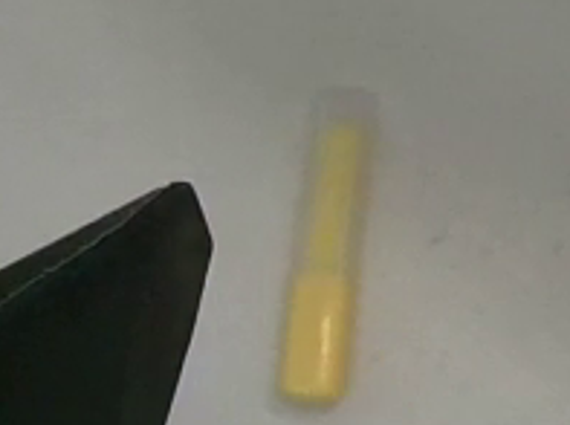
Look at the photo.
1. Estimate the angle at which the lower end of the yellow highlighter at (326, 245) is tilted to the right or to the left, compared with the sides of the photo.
7 deg to the left
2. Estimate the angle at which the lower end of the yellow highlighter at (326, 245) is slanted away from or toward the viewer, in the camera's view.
14 deg toward the viewer
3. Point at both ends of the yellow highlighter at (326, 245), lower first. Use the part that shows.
(306, 407) and (346, 89)
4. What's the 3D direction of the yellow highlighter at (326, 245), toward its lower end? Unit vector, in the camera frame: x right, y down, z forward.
x=-0.12, y=0.96, z=-0.26
